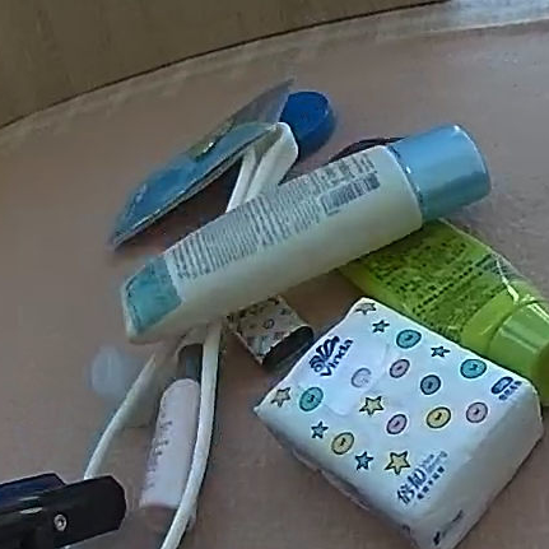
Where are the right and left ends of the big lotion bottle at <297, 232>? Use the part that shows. <480, 153> and <122, 324>
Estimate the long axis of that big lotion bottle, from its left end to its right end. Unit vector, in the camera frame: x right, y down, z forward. [0.90, -0.43, -0.02]
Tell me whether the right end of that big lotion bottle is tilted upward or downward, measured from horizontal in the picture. Up
